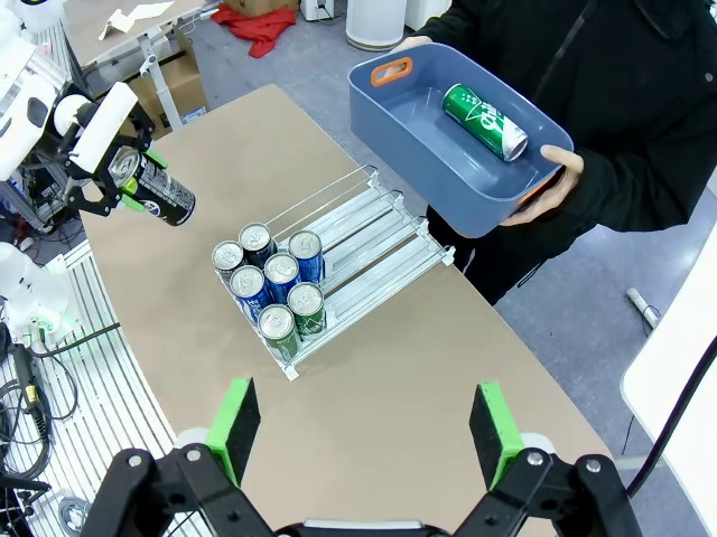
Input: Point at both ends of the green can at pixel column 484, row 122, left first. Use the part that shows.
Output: column 446, row 92 and column 521, row 153
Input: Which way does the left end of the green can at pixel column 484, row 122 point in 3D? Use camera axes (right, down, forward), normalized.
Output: [-0.63, -0.71, 0.32]
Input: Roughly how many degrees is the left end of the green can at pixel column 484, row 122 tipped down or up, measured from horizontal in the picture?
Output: Up by 39 degrees.
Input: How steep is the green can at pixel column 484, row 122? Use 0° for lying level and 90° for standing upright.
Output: 1 degree.
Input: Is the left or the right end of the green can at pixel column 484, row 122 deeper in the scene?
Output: Left.
